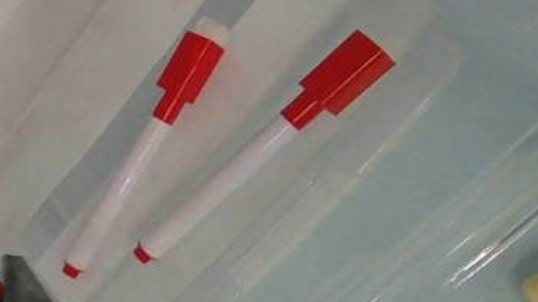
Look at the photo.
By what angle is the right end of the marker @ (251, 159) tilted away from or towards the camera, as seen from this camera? Towards the camera by 9 degrees.
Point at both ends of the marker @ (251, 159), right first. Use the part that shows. (375, 43) and (140, 262)
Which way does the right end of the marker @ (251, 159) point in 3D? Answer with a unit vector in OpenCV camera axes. x=0.70, y=-0.70, z=-0.13
